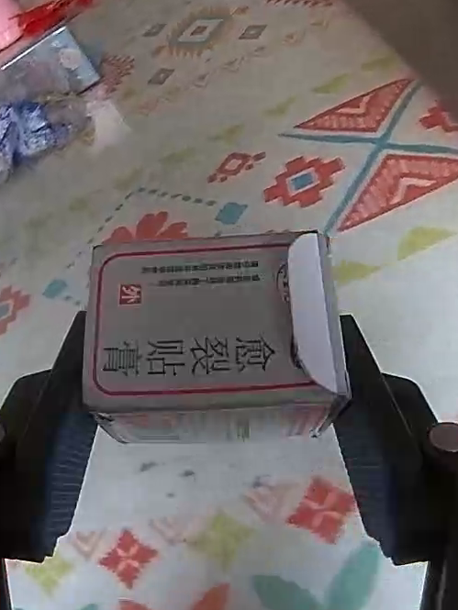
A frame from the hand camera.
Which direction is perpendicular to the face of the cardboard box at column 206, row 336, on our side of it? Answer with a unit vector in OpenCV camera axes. x=-0.10, y=-0.38, z=-0.92
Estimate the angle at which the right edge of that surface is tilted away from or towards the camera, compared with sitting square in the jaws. 8° towards
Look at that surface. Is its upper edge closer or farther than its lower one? farther
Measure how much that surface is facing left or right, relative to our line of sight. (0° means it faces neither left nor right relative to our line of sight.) 8° left
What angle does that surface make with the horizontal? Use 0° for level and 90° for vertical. 22°
